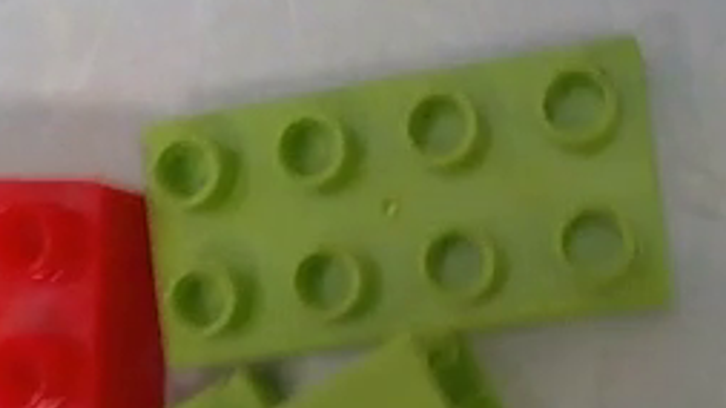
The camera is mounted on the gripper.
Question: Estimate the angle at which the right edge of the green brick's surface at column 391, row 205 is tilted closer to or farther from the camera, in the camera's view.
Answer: 14 degrees closer

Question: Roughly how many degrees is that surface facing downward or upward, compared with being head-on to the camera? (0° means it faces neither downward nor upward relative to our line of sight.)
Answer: 8 degrees up

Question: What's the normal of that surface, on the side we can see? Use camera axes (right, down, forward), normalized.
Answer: x=-0.26, y=-0.13, z=-0.96

